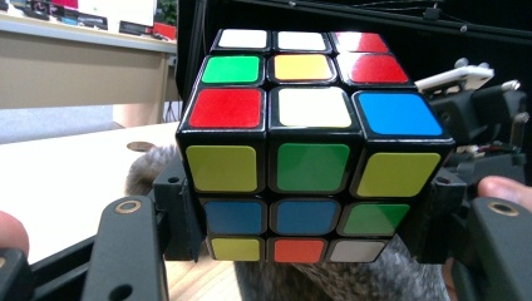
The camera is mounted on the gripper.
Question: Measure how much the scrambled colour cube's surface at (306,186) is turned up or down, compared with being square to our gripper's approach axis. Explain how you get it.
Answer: Normal (right, down, forward): [-0.03, 0.64, -0.76]
Fingers: [0.00, -0.30, 0.95]
Result: Down by 23 deg.

